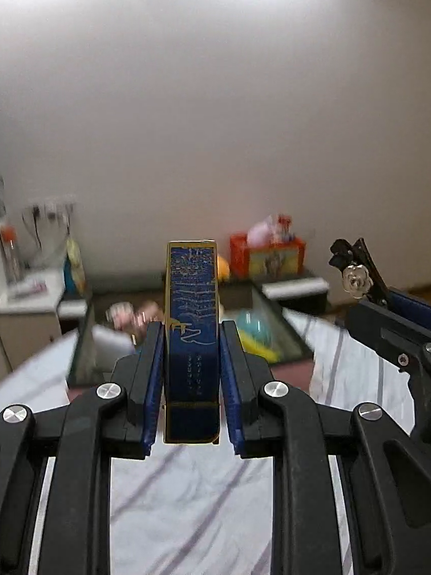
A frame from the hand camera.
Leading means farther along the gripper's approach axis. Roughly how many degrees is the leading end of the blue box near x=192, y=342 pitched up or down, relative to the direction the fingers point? Up by 49 degrees
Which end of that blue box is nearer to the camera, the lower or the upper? Lower
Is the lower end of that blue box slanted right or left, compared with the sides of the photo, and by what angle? Left by 1 degree
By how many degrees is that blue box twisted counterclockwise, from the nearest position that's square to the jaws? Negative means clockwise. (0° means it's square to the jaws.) -1
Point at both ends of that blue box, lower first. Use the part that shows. x=191, y=444 and x=193, y=240
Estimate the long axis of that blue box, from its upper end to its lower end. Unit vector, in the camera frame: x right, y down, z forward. x=0.02, y=0.95, z=-0.32
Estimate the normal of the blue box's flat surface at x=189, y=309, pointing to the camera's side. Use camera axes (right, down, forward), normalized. x=0.11, y=-0.35, z=-0.93
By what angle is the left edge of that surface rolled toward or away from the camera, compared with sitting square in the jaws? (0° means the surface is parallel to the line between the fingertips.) Toward by 1 degree
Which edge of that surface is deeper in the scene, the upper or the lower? Upper
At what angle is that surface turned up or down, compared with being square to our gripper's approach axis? Up by 43 degrees
